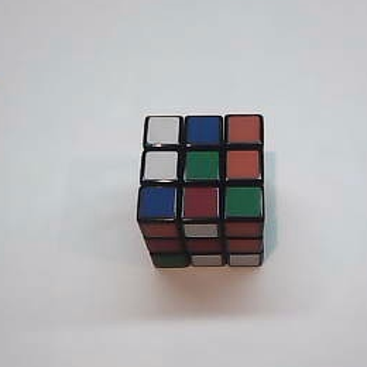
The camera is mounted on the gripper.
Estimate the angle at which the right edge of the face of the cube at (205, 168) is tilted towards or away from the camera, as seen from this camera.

3° towards the camera

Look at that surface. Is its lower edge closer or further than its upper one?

closer

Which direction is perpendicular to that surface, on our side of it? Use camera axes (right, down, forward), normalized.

(-0.08, -0.47, -0.88)

